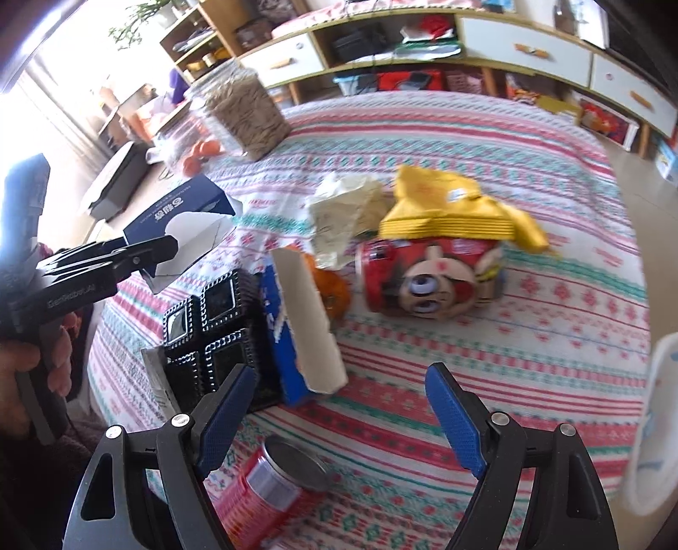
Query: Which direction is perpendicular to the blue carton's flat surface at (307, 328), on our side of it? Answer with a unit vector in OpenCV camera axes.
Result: x=0.33, y=-0.58, z=-0.74
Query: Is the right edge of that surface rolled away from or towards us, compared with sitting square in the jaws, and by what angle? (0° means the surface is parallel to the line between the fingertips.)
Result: away by 19°
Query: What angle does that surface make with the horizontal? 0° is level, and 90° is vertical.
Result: 39°
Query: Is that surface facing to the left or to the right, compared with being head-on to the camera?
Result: right
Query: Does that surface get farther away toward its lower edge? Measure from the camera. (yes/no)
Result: no
